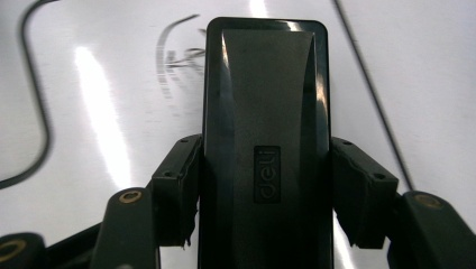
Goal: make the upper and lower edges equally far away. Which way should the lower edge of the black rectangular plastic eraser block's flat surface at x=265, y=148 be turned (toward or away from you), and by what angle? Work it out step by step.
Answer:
Normal (right, down, forward): (0.01, -0.11, -0.99)
Result: turn it away from me by 3 degrees
